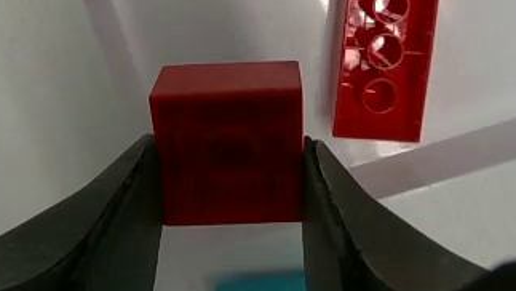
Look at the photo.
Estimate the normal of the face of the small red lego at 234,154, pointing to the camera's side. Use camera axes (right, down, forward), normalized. x=0.01, y=0.42, z=-0.91
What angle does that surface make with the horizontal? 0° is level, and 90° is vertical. 6 degrees
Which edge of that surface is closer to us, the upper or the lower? upper
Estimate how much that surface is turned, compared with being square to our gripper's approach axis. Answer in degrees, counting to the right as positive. 1
